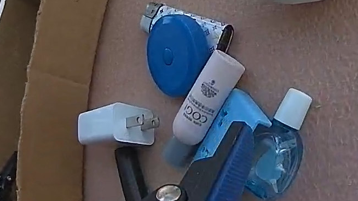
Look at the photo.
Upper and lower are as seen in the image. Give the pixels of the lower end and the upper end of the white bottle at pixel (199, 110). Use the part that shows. (170, 164) and (231, 56)
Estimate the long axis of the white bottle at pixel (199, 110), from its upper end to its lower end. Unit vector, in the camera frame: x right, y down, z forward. (-0.46, 0.81, 0.35)
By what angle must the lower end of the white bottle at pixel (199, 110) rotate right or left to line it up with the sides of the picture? turn it 29 degrees right
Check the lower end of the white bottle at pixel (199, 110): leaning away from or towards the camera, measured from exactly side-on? away
